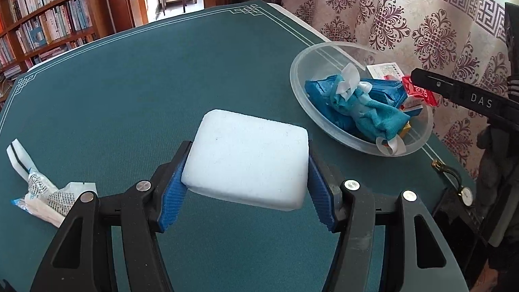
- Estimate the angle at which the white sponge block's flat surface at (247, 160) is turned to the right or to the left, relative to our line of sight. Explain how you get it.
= Normal (right, down, forward): x=0.17, y=-0.41, z=-0.90
Result: To the right by 7 degrees.
